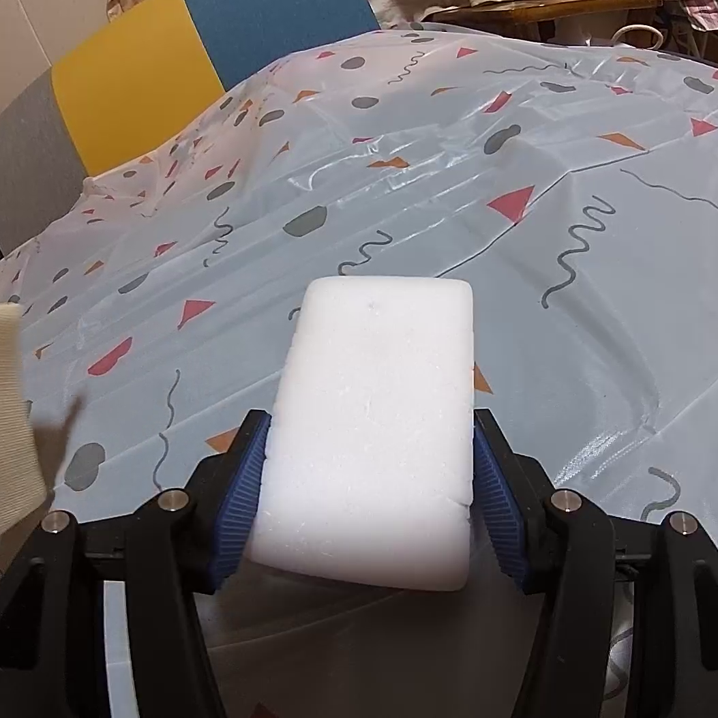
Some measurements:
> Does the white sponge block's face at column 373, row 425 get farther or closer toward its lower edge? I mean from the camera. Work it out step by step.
Normal (right, down, forward): x=-0.13, y=-0.52, z=-0.84
Result: Closer.
